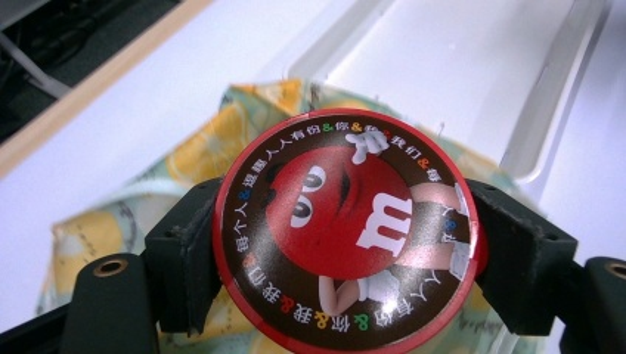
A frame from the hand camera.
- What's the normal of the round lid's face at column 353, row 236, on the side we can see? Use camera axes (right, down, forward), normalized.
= x=-0.03, y=-0.33, z=-0.94
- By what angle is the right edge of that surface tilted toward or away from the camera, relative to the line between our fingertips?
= Toward the camera by 2°
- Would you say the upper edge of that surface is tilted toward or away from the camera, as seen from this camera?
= Away from the camera
